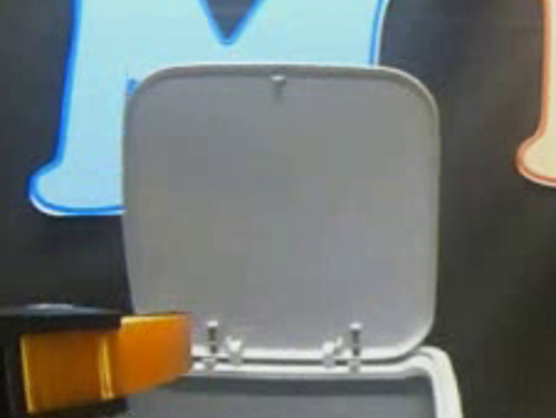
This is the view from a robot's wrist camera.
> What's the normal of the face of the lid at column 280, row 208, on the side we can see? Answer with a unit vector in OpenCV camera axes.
x=-0.05, y=0.17, z=-0.98
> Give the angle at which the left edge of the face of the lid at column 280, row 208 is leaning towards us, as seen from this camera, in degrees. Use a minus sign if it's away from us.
-3
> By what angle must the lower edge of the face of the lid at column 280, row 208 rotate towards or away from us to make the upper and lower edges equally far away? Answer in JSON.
{"turn": "towards", "degrees": 10}
